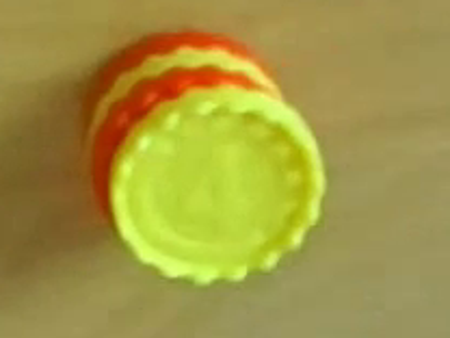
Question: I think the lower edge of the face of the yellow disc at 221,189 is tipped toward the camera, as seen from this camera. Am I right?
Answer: no

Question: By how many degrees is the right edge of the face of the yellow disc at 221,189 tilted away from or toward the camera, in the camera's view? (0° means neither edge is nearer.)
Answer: 7 degrees away from the camera

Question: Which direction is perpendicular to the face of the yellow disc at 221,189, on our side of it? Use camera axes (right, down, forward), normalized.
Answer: x=0.11, y=0.46, z=-0.88

